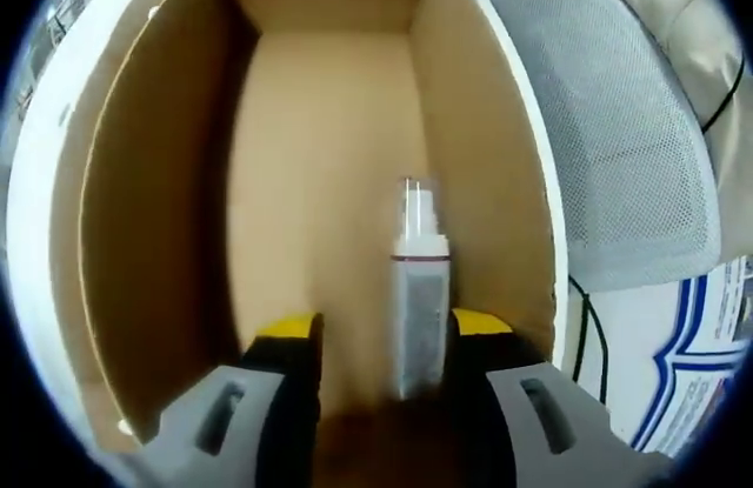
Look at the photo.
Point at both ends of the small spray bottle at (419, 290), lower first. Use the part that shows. (415, 399) and (417, 179)
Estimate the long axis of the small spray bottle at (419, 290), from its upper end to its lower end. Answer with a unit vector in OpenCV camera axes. (-0.02, 1.00, -0.09)
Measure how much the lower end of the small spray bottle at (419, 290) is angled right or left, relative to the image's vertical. Left by 1°.
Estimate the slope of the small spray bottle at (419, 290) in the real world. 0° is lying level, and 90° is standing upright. 3°.
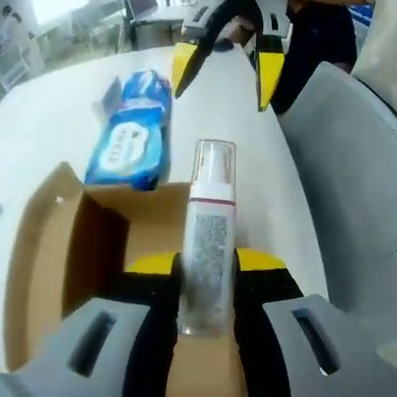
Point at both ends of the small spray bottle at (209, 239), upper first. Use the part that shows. (215, 140) and (202, 335)
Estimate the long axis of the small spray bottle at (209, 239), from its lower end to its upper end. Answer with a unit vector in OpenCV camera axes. (0.09, -0.94, 0.33)
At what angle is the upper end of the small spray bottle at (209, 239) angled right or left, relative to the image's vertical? Right by 4°.
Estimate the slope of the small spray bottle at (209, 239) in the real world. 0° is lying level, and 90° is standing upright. 9°.
